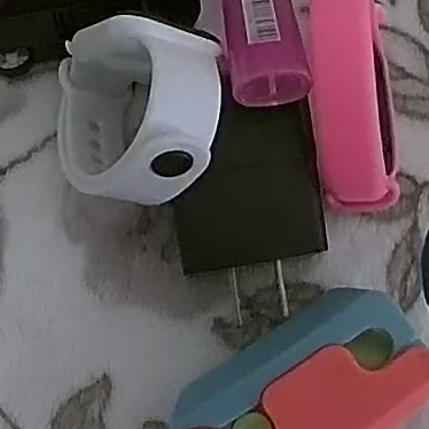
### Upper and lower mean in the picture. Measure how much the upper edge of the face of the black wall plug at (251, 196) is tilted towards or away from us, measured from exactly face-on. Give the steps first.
Normal (right, down, forward): [0.01, 0.05, -1.00]
Result: towards us by 1 degree

